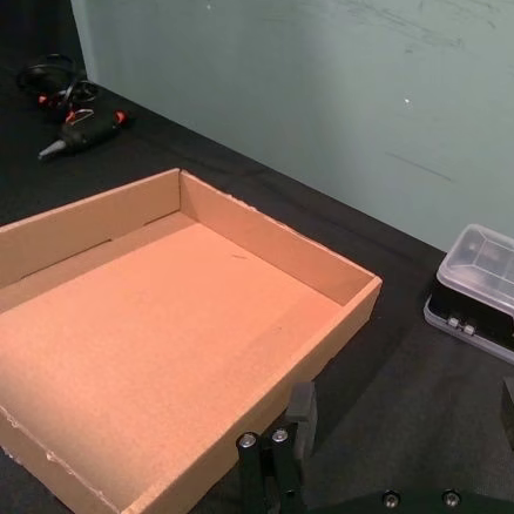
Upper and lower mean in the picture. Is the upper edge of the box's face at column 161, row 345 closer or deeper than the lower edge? deeper
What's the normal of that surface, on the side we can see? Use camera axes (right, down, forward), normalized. x=0.09, y=-0.79, z=-0.61
